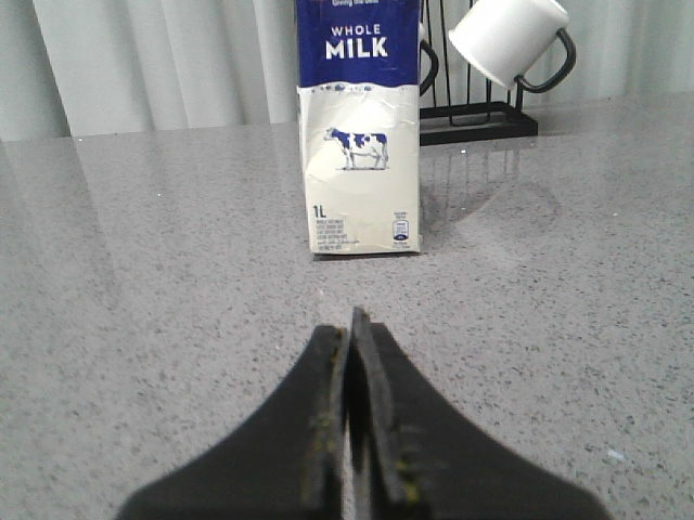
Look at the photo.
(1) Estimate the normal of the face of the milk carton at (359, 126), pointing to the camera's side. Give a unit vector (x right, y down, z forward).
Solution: x=-0.08, y=0.43, z=-0.90
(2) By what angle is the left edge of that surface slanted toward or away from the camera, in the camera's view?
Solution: Away by 3°.
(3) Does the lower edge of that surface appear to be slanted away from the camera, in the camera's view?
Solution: Yes.
